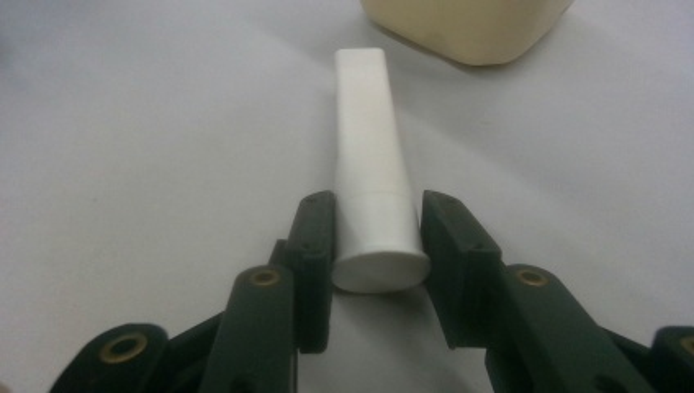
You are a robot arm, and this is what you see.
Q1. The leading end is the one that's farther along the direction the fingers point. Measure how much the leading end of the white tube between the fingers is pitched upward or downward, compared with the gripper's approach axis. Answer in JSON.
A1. {"direction": "up", "degrees": 37}

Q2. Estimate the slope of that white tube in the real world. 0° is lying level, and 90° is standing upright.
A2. 3 degrees

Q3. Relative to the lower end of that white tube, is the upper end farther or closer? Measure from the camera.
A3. farther

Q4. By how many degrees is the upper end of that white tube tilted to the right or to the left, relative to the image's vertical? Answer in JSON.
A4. {"direction": "left", "degrees": 5}

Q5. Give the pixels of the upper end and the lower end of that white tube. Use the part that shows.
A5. [358, 47] and [381, 292]

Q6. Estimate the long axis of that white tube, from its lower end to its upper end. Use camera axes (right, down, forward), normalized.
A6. [-0.03, -0.82, 0.57]

